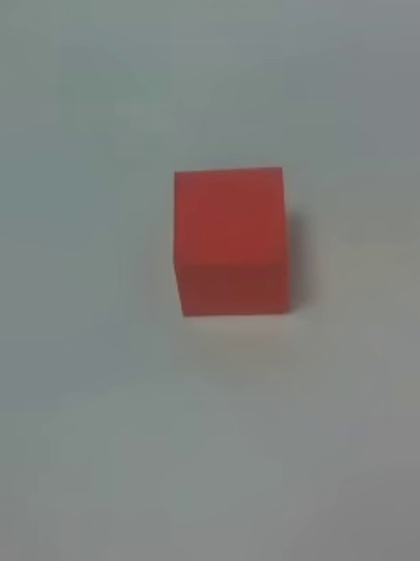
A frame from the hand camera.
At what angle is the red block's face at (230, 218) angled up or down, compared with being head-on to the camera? up by 35°
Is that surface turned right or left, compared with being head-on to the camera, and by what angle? left by 2°
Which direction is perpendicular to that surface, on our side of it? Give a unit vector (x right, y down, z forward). (-0.05, -0.53, -0.85)
